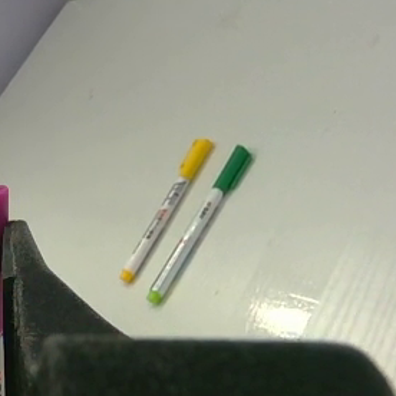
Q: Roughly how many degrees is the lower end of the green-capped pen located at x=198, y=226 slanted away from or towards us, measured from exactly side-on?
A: 18° towards
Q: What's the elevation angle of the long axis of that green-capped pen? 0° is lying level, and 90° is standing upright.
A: 0°
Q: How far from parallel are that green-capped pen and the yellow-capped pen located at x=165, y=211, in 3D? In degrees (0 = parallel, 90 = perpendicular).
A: 3°
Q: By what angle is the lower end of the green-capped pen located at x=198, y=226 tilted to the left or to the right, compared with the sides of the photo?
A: 32° left
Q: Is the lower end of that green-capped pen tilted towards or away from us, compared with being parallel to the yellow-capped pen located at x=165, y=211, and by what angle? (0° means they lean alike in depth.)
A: 2° away
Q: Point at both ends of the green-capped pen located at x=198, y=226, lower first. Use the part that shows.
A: x=150, y=302 and x=246, y=148
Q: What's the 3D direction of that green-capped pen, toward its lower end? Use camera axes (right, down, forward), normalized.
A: (-0.49, 0.81, -0.34)
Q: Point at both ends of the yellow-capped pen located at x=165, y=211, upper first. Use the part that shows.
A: x=206, y=139 and x=124, y=282
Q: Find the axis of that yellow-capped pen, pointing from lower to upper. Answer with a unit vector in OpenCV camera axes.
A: (0.44, -0.82, 0.37)
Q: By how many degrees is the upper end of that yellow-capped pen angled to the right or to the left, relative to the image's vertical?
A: 30° right
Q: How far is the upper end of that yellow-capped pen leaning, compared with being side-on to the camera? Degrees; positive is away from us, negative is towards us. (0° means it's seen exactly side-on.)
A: 19
